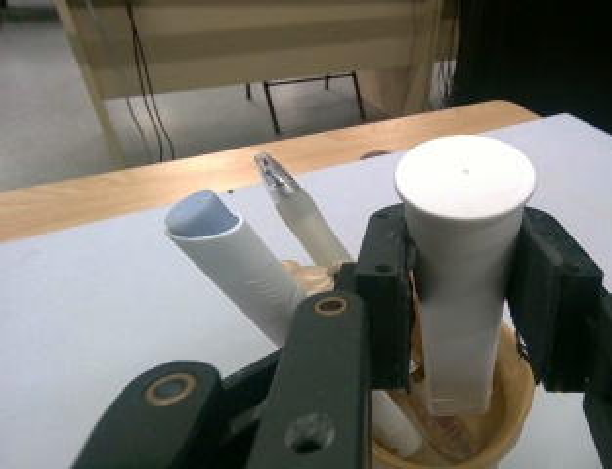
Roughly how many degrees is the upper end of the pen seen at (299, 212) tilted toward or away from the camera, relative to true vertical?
27 degrees away

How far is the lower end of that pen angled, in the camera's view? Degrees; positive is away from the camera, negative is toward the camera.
8

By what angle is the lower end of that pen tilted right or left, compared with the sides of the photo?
35 degrees right

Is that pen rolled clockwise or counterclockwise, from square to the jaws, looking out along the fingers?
Counterclockwise

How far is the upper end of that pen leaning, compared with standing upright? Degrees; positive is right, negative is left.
-32

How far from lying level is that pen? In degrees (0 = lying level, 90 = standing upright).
51 degrees

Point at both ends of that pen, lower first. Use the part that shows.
(338, 268) and (258, 153)

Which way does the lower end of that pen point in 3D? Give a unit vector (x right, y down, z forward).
(0.55, 0.81, 0.18)

